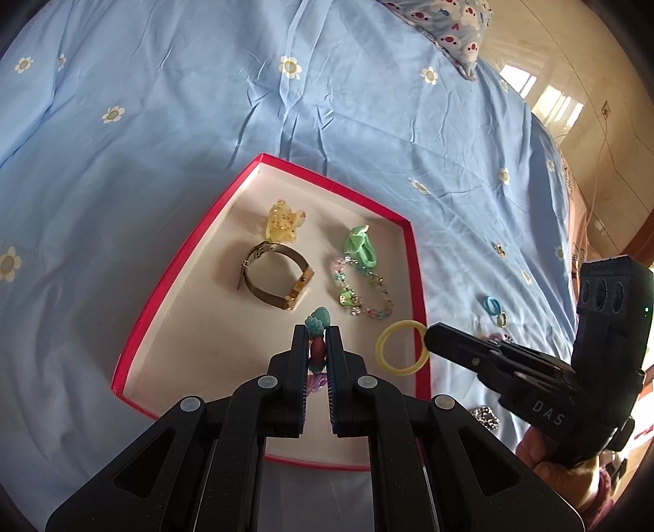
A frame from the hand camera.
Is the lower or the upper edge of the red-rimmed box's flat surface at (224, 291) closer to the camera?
lower
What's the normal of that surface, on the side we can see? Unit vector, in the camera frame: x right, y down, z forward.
(0.40, -0.59, -0.70)
